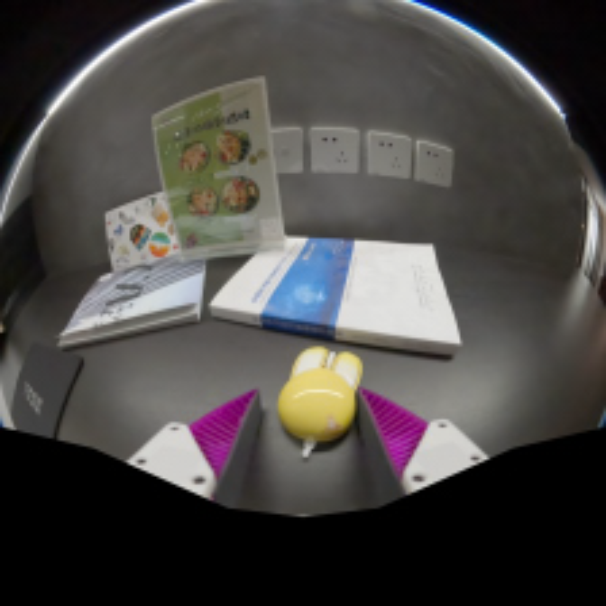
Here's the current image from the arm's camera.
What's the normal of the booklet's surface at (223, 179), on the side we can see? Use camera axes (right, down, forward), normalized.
(-0.06, 0.59, -0.81)
